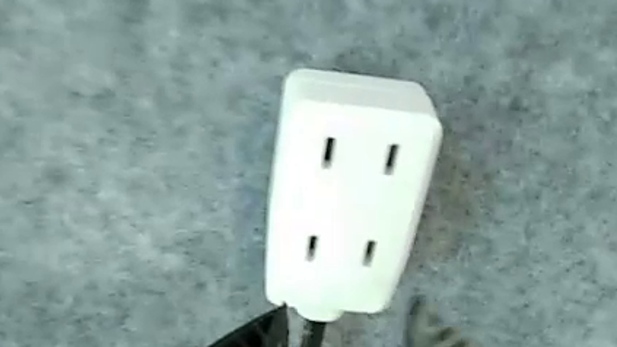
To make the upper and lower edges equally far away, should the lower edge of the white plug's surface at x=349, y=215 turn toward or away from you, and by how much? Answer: Turn it toward me by 34°
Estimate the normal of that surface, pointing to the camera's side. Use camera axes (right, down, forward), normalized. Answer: (0.00, 0.51, -0.86)
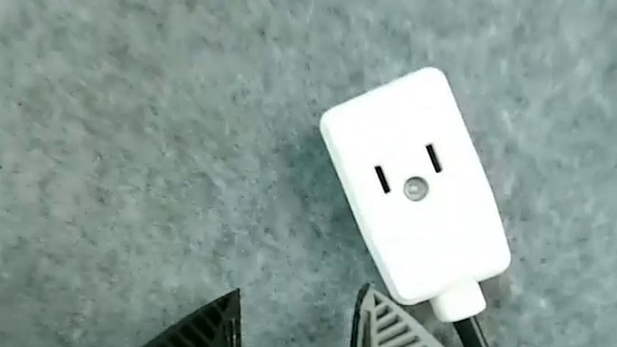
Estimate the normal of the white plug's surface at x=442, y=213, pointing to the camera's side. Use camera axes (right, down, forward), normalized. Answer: (-0.16, -0.07, -0.99)
